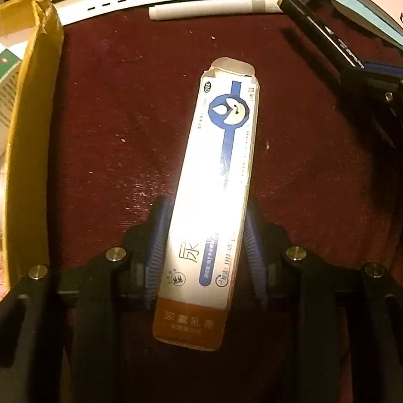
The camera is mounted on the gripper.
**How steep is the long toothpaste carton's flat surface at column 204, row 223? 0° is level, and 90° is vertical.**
3 deg

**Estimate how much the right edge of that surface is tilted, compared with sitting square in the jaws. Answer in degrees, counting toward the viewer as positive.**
3

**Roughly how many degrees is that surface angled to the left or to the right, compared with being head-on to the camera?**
left by 2 deg

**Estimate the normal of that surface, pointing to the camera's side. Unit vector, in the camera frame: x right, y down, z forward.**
[-0.05, -0.19, -0.98]

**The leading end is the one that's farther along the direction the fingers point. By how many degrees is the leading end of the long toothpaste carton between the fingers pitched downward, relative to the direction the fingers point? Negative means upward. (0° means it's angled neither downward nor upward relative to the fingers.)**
-50

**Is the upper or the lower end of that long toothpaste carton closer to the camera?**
lower

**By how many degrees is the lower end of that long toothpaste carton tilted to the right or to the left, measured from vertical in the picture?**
left by 10 deg

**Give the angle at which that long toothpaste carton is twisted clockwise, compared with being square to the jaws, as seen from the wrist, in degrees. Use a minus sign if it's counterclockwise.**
13

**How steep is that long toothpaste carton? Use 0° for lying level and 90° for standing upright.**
1 deg

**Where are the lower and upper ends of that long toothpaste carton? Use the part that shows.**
column 182, row 346 and column 235, row 59

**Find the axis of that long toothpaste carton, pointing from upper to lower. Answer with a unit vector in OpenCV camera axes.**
[-0.18, 0.97, -0.18]

